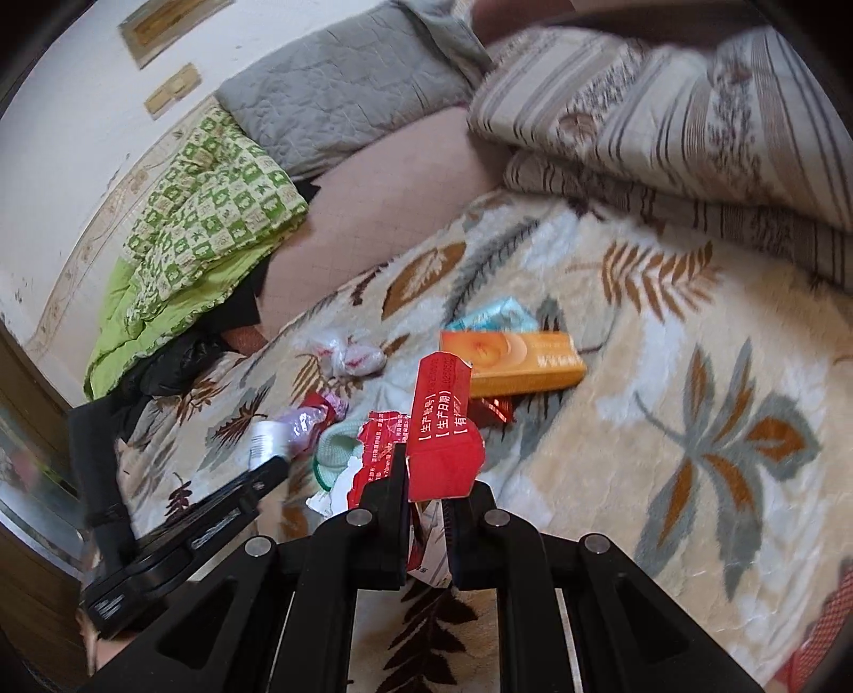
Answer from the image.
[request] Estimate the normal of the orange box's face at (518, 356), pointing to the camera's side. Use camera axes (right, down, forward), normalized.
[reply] (-0.02, -0.76, -0.66)
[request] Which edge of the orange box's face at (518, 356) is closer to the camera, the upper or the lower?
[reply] The lower edge.
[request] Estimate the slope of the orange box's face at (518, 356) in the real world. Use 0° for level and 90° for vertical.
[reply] 24°.
